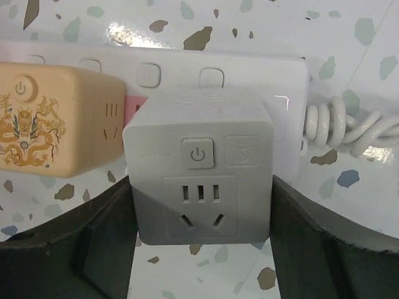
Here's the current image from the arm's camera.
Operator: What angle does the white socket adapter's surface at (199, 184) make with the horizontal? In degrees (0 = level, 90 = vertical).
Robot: 13 degrees
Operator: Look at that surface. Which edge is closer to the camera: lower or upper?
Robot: upper
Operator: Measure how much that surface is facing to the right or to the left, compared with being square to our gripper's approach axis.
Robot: 1 degree left
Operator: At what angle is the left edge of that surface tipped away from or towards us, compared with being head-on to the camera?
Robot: 2 degrees away
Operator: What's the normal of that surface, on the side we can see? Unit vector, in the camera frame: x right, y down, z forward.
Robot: (-0.04, 0.32, -0.95)
